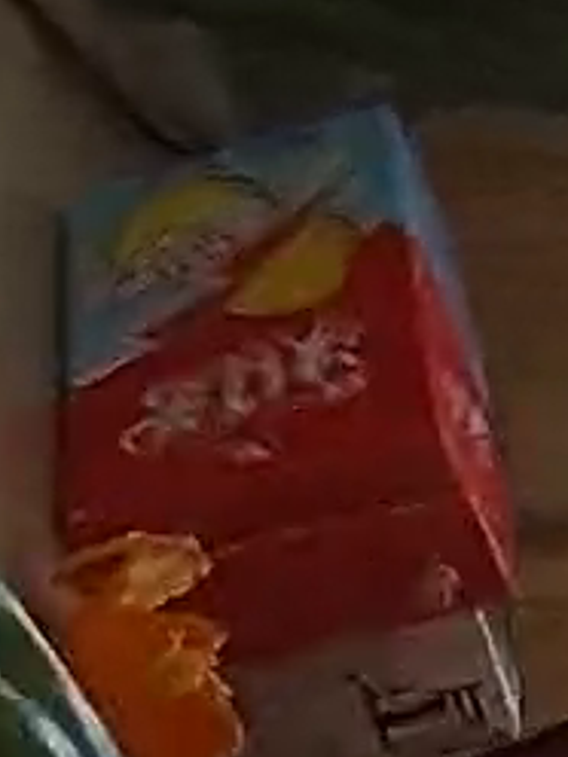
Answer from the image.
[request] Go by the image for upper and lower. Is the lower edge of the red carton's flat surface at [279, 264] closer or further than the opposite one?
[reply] Closer
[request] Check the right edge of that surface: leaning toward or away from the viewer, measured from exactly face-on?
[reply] Toward the viewer
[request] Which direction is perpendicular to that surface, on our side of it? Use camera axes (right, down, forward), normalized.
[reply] (-0.35, -0.73, -0.58)
